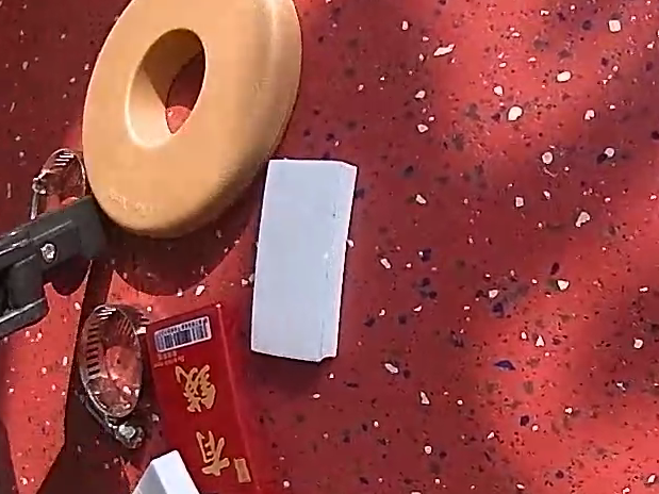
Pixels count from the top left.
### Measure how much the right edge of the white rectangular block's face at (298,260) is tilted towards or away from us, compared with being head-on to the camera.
29° towards

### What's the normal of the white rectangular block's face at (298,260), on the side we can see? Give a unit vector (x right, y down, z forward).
(-0.45, -0.05, -0.89)

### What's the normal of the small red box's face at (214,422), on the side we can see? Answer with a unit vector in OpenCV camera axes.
(-0.49, -0.03, -0.87)

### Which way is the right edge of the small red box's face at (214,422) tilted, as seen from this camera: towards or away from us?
towards

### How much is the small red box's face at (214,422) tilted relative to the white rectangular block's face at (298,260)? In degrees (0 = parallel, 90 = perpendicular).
3°

